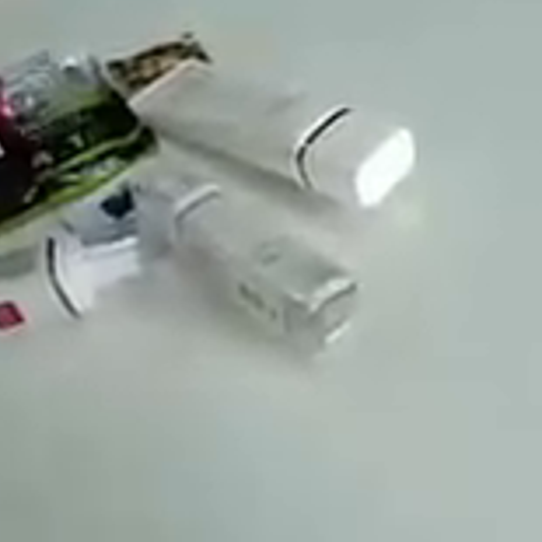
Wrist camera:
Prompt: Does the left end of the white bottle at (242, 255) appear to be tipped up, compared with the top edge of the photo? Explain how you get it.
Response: Ends: left (140, 180); right (346, 326)
Result: yes

